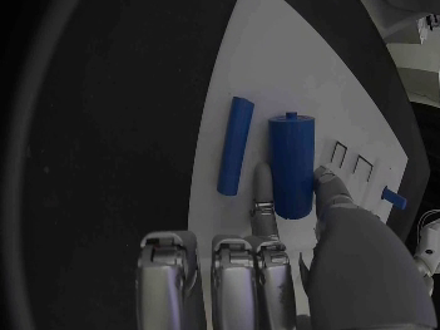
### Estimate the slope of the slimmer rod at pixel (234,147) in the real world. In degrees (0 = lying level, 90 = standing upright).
3°

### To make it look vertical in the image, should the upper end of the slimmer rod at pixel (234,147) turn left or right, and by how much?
turn it left by 10°

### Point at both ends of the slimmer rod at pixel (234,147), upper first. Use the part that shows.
(243,98) and (226,195)

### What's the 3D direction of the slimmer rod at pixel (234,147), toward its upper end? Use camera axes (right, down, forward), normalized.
x=0.17, y=-0.97, z=-0.19

